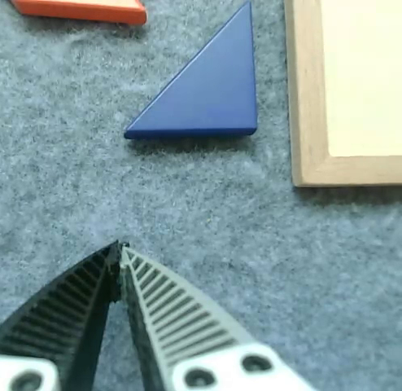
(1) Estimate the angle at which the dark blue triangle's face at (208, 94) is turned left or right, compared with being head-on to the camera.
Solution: 6 degrees right
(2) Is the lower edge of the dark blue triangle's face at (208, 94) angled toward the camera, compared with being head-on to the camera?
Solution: yes
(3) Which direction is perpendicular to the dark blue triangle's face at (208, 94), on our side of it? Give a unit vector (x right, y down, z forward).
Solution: [0.09, -0.11, -0.99]
